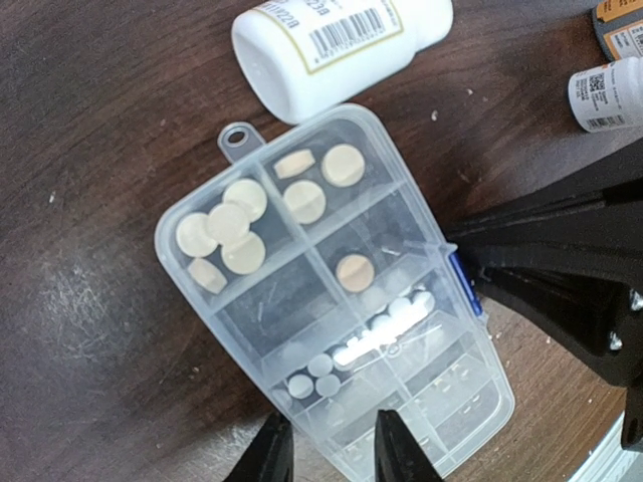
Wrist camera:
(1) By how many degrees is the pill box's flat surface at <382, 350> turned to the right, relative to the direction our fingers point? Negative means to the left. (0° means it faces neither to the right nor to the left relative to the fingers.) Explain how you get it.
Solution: Normal (right, down, forward): [0.20, 0.01, -0.98]
Fingers: [0.04, -0.38, 0.92]
Result: 15
